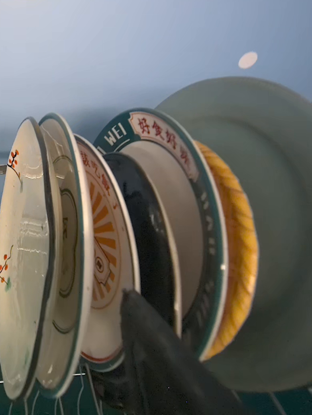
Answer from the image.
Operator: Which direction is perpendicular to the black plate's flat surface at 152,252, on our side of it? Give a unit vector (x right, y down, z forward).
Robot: (-0.61, -0.10, -0.79)
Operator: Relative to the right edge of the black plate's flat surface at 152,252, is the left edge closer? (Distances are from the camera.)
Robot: no
